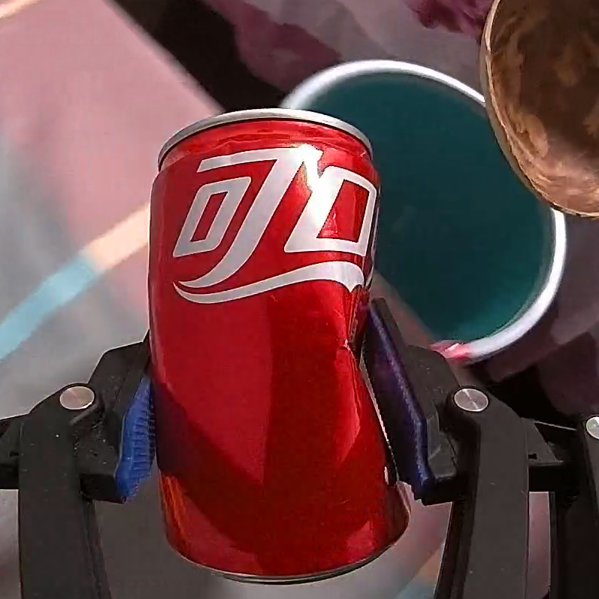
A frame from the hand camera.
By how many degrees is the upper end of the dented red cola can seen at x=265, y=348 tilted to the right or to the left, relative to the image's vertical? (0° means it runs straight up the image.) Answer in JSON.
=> {"direction": "left", "degrees": 2}
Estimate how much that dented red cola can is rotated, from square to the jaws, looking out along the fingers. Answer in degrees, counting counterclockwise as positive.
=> 3
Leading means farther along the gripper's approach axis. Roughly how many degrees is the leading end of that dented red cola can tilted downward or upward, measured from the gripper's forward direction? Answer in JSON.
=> {"direction": "up", "degrees": 54}
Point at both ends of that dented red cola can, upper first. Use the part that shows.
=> x=258, y=109 and x=274, y=582
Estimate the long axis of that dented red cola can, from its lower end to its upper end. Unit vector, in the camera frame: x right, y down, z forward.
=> [-0.05, -0.99, 0.14]
